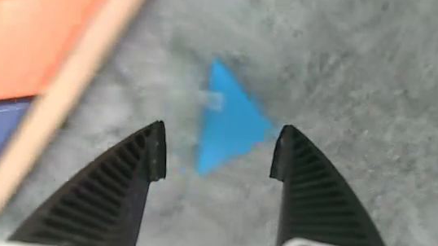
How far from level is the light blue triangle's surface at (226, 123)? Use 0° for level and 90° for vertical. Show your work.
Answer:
Normal (right, down, forward): [0.12, 0.50, -0.86]
Up: [0.14, 0.48, -0.87]
Result: 2°.
